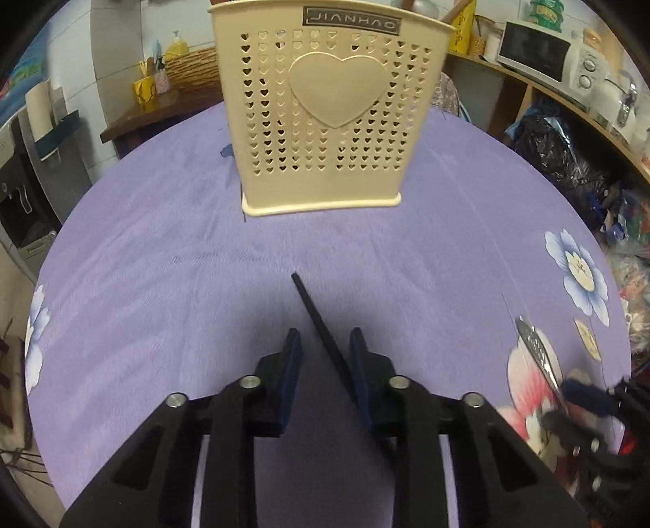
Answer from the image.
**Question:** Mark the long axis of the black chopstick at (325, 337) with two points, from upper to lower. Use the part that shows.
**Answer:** (293, 272) and (359, 400)

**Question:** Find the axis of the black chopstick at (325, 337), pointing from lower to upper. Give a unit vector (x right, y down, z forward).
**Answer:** [-0.43, -0.73, 0.53]

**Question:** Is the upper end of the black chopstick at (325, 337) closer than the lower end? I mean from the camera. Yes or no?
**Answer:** no

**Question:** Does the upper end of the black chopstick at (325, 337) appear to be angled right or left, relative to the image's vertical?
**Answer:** left

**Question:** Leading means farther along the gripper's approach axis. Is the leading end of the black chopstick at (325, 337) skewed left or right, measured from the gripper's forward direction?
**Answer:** left

